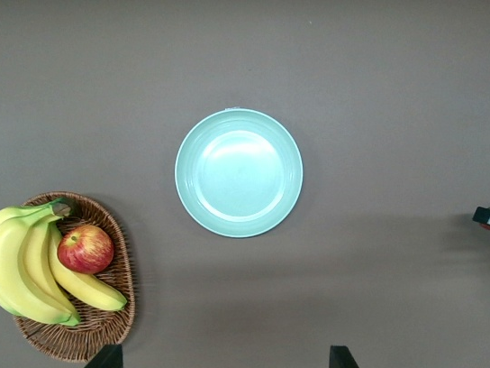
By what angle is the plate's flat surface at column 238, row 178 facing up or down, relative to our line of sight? up by 1°
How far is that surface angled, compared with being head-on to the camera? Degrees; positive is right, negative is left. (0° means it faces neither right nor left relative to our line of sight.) -3
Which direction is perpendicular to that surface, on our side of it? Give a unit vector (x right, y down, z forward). (-0.03, 0.00, -1.00)
